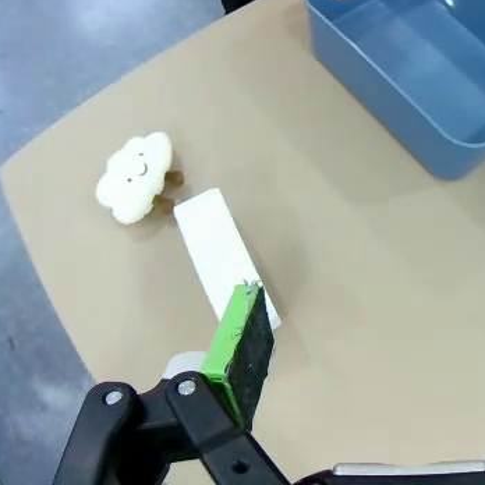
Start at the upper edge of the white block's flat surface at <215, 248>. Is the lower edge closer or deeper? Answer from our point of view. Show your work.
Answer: Normal (right, down, forward): (-0.13, -0.31, -0.94)
Result: closer
